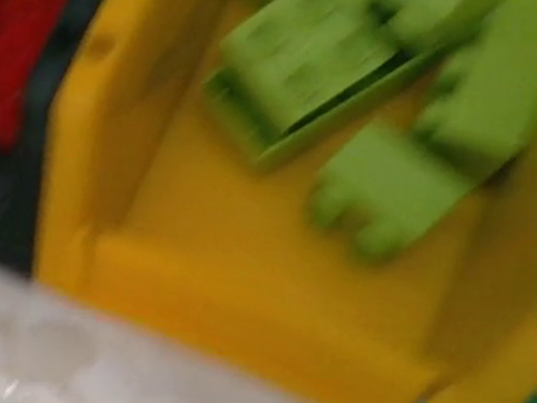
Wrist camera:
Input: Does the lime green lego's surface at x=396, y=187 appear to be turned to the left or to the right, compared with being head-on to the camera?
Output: To the right
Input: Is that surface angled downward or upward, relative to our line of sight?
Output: Upward
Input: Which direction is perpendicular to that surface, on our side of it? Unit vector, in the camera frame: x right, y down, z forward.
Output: [0.08, -0.28, -0.96]
